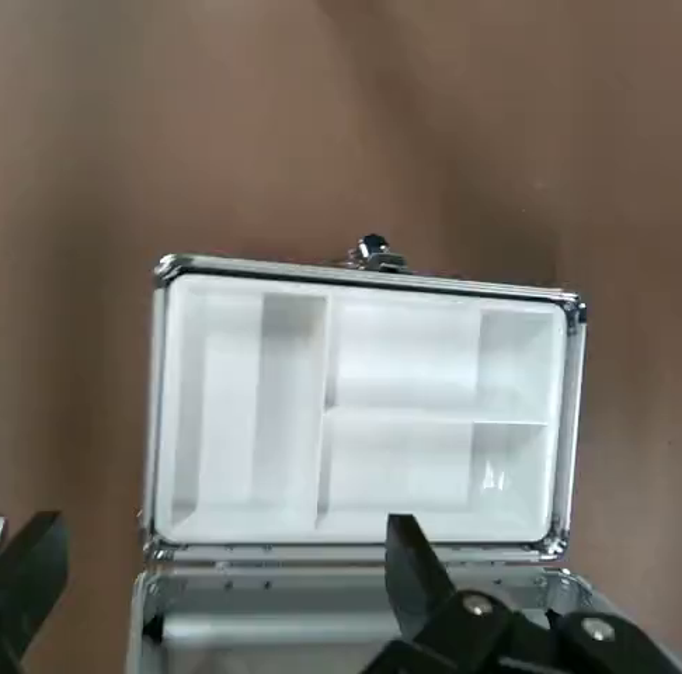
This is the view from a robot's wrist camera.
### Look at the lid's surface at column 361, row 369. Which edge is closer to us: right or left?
Left

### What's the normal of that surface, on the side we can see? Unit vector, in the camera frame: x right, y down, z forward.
x=0.30, y=0.02, z=-0.95

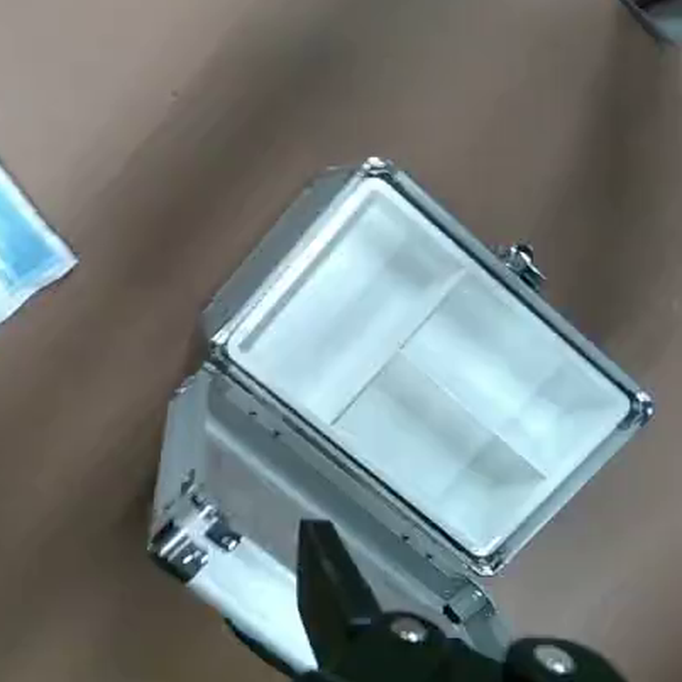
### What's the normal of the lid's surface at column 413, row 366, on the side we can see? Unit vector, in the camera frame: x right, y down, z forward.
x=0.29, y=0.20, z=-0.94

